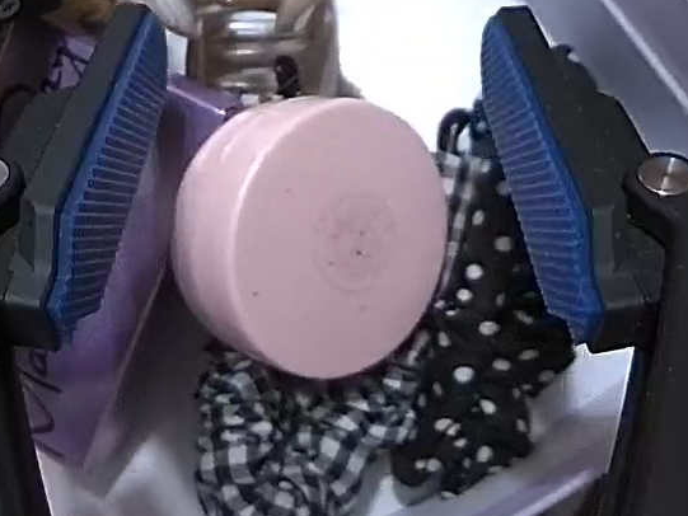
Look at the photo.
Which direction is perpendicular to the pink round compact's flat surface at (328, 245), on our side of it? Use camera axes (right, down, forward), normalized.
(0.59, 0.10, -0.80)

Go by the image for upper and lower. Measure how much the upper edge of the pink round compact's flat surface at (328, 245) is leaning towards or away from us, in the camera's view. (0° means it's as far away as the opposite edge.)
Towards us by 6 degrees

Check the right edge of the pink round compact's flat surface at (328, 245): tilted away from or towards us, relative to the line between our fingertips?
Away from us

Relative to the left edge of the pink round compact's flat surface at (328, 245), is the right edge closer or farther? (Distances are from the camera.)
Farther

